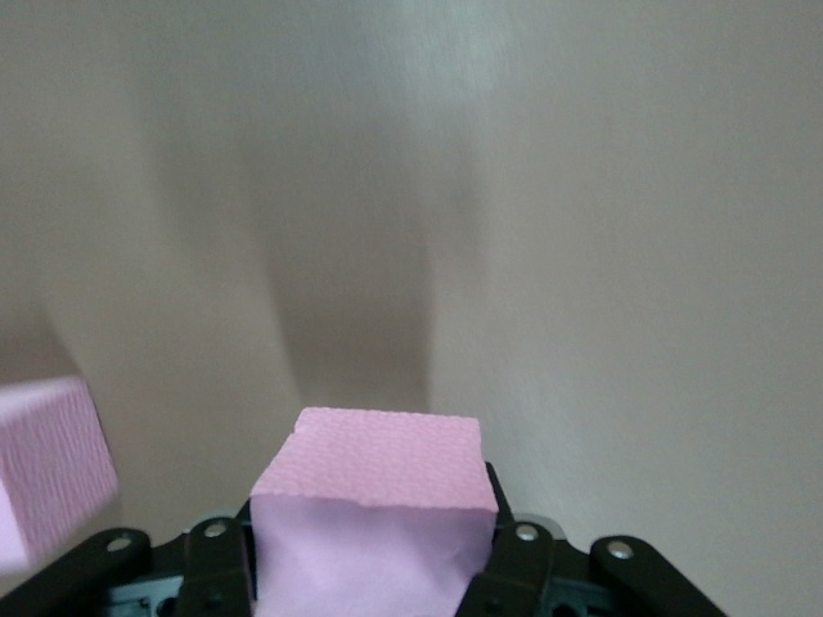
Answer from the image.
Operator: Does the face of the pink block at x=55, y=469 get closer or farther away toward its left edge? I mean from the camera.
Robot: closer
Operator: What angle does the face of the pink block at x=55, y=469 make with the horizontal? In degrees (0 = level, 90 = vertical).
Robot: 90°
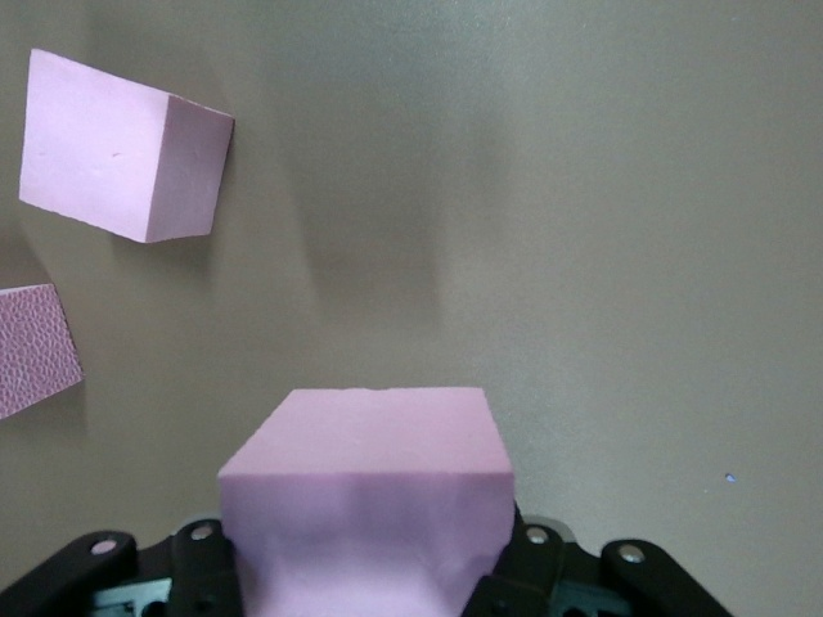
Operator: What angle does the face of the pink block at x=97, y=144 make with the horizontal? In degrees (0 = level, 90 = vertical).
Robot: 1°
